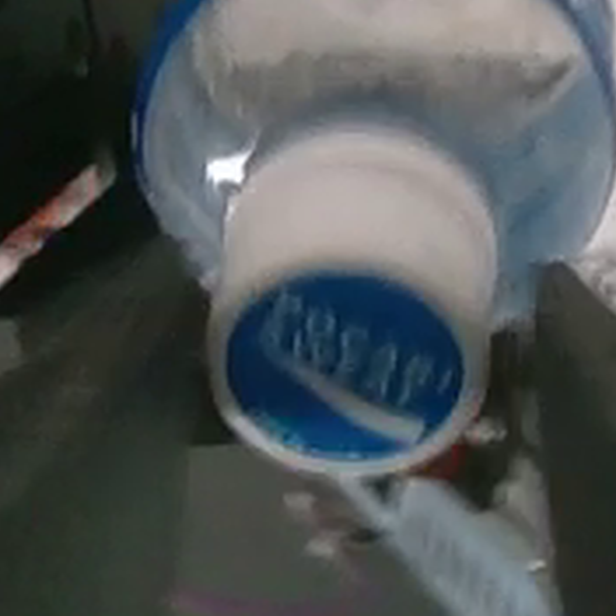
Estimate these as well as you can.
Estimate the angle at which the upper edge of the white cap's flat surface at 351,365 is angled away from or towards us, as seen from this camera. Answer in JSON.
{"direction": "towards", "degrees": 32}
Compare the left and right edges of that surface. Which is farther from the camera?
left
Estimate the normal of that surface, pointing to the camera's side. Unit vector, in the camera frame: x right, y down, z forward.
(-0.22, 0.48, -0.85)
